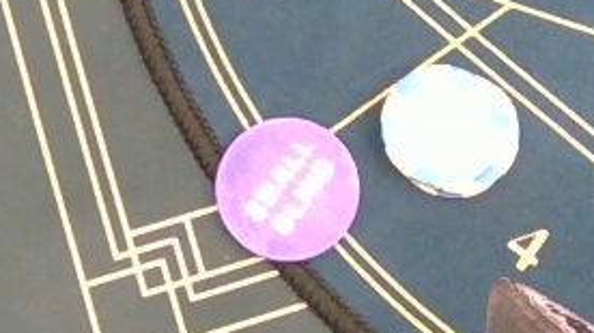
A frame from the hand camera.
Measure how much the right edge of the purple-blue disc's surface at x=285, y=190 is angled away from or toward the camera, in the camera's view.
away by 3°
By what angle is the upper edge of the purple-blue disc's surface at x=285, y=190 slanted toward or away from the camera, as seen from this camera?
away by 5°
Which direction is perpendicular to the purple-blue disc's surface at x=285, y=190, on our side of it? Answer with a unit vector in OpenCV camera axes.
[0.06, -0.12, -0.99]
